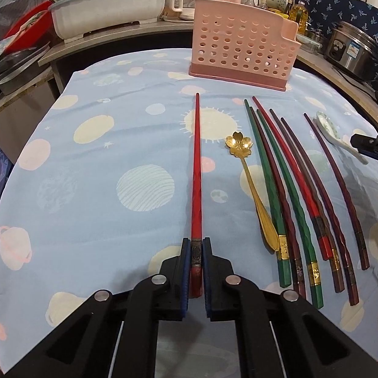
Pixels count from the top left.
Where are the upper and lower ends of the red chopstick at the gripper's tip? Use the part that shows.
<197, 93> and <196, 297>
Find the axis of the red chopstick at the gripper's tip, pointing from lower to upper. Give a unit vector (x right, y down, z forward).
[0.03, -0.82, 0.57]
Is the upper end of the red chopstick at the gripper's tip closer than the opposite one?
No.
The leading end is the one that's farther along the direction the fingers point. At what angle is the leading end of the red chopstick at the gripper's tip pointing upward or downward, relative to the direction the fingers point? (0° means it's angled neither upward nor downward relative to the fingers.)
41 degrees up.
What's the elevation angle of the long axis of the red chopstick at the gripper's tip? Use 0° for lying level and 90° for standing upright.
2 degrees.
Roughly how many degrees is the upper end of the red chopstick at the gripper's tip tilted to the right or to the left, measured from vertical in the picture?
0 degrees.
